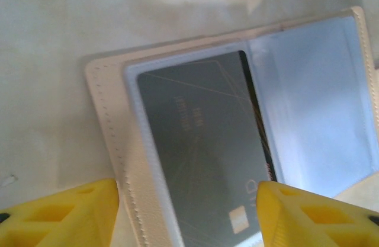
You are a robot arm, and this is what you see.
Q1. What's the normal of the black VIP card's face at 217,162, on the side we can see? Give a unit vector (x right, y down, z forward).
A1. x=0.26, y=0.06, z=-0.96

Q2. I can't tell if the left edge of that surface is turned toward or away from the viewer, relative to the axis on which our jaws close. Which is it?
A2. Toward.

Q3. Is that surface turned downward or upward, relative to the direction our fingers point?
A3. Up.

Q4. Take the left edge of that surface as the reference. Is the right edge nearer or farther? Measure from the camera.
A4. Farther.

